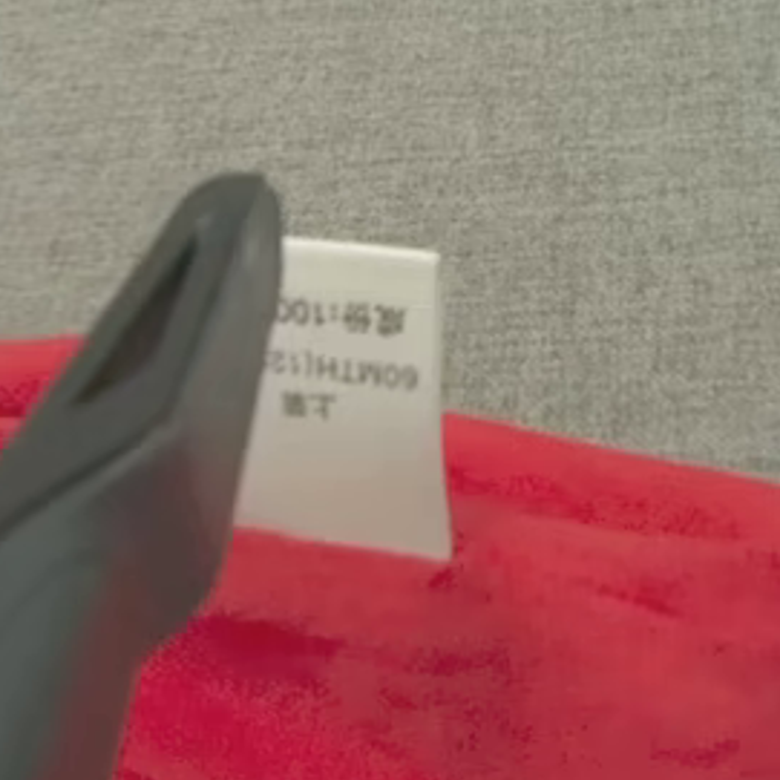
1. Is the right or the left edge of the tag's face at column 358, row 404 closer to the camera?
Right.
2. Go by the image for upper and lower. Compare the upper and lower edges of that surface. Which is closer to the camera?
Upper.
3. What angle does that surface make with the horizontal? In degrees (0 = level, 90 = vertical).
64°.
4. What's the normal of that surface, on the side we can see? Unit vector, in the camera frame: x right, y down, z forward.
x=-0.30, y=0.49, z=-0.82
